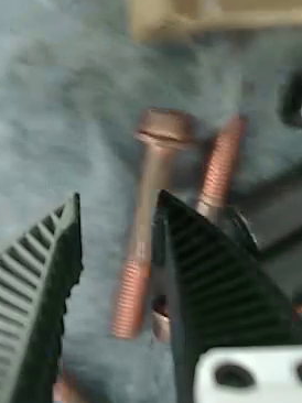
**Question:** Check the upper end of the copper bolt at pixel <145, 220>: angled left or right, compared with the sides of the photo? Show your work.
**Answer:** Ends: upper <168, 109>; lower <120, 337>
Result: right

